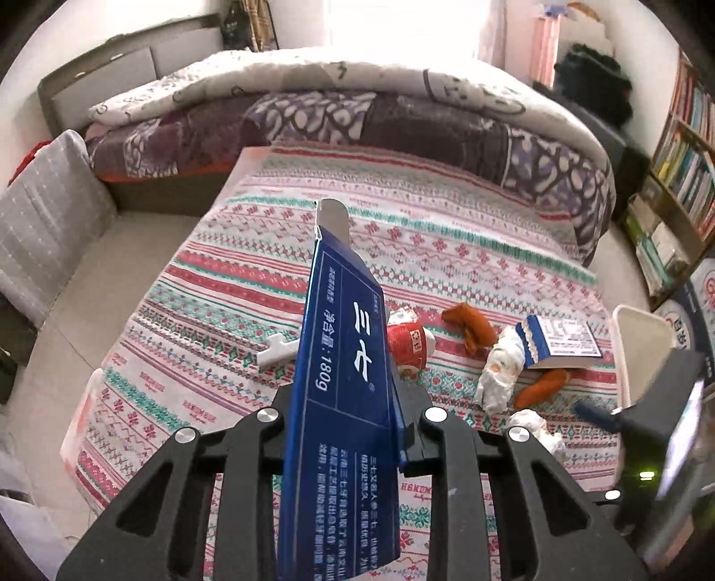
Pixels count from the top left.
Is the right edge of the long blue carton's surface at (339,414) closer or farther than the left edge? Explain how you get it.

Normal (right, down, forward): x=0.73, y=-0.47, z=-0.49
Result: farther

